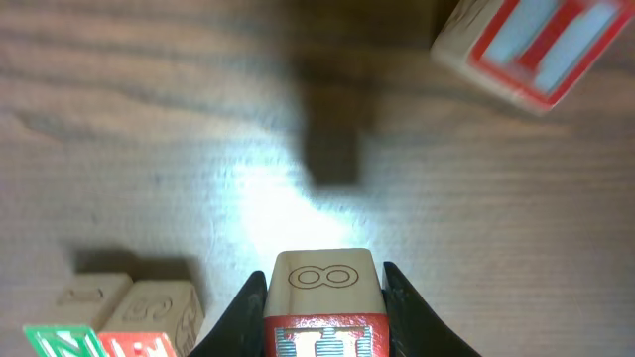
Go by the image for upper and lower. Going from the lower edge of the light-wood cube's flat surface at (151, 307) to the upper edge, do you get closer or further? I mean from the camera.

Further

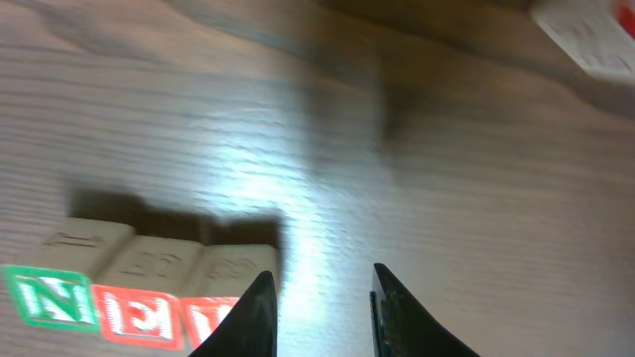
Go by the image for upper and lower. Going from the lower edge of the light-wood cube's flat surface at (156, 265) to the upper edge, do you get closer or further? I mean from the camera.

Further

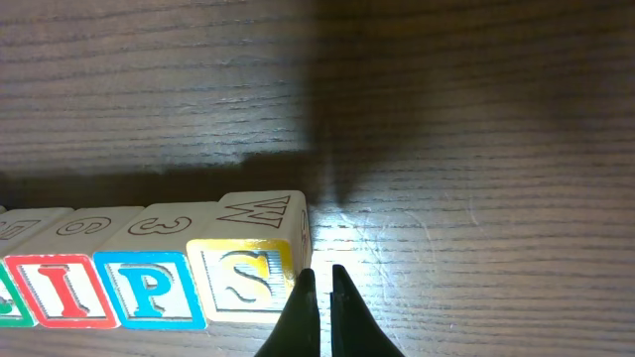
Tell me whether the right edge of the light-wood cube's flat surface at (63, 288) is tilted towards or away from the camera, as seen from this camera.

Towards the camera

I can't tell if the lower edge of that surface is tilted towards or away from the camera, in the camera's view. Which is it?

Away from the camera

